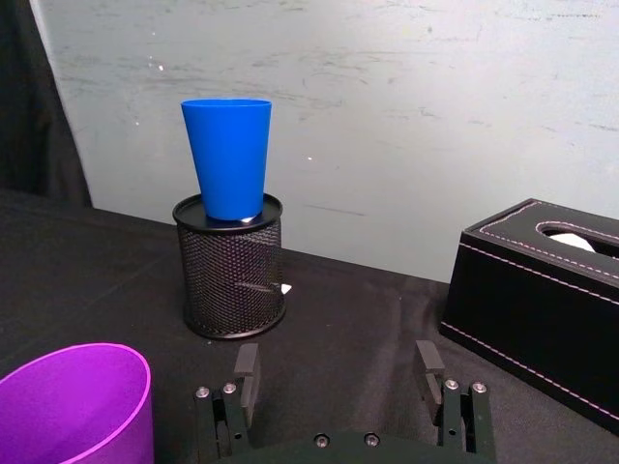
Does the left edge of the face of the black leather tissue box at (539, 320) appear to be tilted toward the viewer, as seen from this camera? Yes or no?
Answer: no
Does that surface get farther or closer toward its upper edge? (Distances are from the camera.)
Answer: closer
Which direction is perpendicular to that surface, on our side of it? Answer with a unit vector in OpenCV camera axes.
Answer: x=-0.76, y=0.28, z=-0.58
